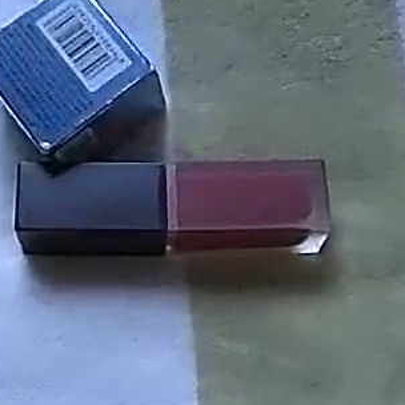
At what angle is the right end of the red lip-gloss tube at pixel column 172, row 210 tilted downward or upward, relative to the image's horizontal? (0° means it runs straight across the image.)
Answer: up by 3°
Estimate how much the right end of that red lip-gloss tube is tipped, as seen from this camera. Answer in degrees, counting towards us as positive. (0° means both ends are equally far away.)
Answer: -1
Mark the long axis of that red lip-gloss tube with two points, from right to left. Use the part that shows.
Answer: column 329, row 200 and column 15, row 214
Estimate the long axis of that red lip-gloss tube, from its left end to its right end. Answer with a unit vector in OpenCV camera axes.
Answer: x=1.00, y=-0.05, z=0.05
